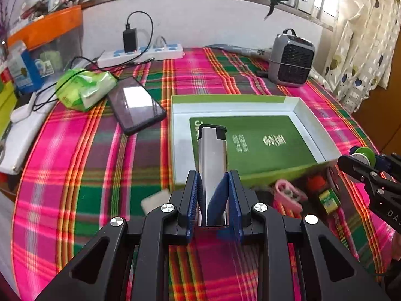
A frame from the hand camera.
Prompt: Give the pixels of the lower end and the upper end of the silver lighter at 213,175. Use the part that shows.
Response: 212,226 and 213,124

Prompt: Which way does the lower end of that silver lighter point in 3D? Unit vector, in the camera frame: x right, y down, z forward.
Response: x=-0.04, y=0.94, z=-0.33

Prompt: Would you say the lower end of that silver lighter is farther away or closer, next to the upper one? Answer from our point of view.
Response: Closer

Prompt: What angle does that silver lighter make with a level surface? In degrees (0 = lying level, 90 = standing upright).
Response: 19°

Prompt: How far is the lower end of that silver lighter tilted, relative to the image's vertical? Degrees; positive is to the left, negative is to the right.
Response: 0

